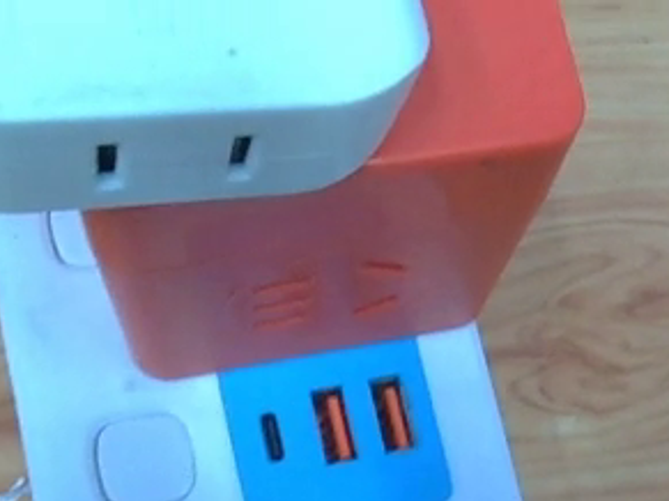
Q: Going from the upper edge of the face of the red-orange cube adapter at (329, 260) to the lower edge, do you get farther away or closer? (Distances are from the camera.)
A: farther away
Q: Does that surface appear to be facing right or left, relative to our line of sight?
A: right
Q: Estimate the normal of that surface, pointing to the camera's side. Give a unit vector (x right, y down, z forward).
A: (0.21, 0.89, -0.41)
